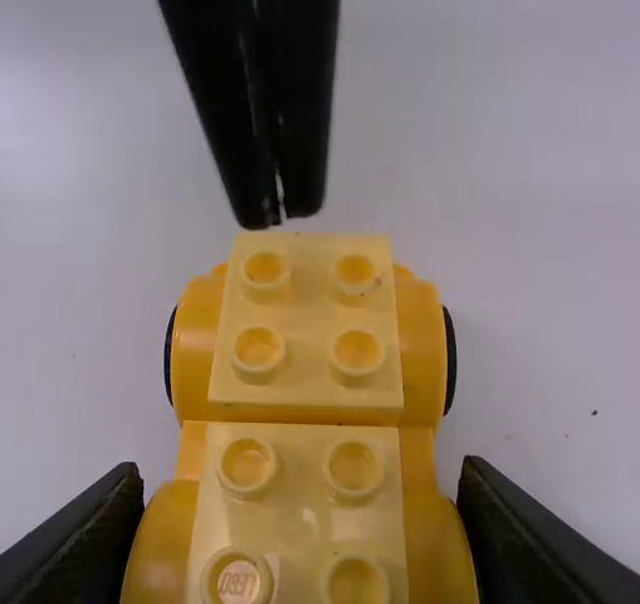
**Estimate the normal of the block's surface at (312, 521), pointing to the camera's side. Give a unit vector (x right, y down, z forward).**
(0.00, -0.55, -0.83)

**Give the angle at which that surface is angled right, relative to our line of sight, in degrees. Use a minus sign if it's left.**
-1

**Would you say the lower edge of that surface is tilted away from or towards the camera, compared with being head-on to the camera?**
towards the camera

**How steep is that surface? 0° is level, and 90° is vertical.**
1°

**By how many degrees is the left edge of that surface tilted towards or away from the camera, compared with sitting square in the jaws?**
away from the camera by 1°

